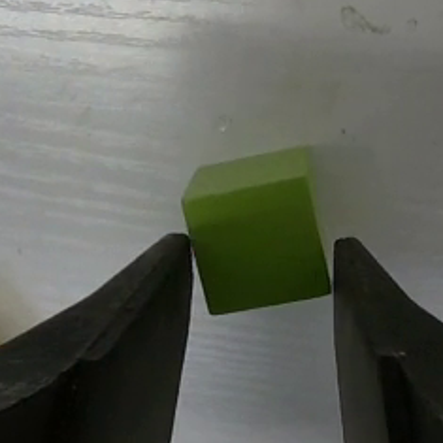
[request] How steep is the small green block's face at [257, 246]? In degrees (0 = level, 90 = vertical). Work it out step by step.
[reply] Normal (right, down, forward): [-0.16, 0.30, -0.94]
Up: [-0.10, 0.33, -0.94]
Result: 4 degrees
